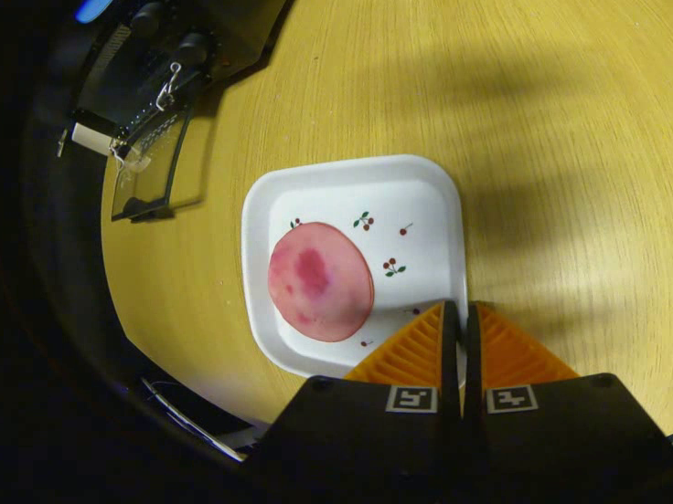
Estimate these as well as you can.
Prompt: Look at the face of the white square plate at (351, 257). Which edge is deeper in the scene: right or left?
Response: left

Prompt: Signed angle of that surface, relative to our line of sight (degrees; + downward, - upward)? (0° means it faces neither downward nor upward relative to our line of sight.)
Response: 3

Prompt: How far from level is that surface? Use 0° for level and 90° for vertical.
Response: 2 degrees

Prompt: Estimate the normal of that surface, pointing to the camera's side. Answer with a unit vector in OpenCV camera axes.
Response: x=-0.52, y=0.03, z=-0.85

